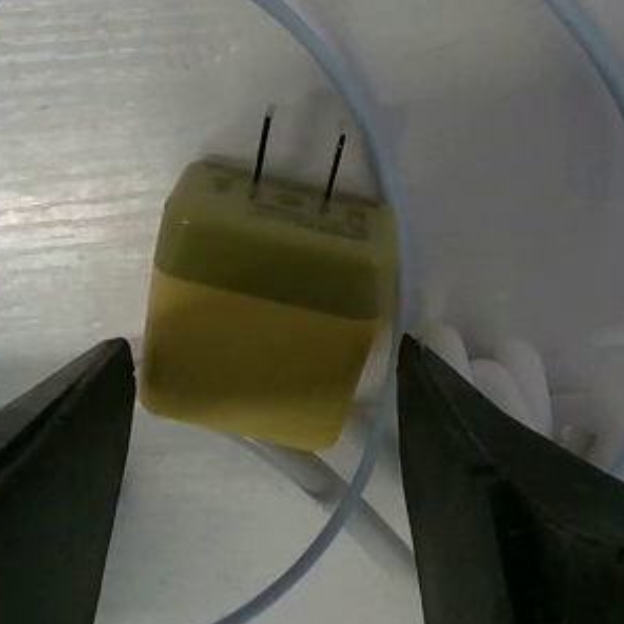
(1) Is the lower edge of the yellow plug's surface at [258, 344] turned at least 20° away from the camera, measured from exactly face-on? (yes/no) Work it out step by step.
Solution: Normal (right, down, forward): x=-0.06, y=0.48, z=-0.88
Result: Yes
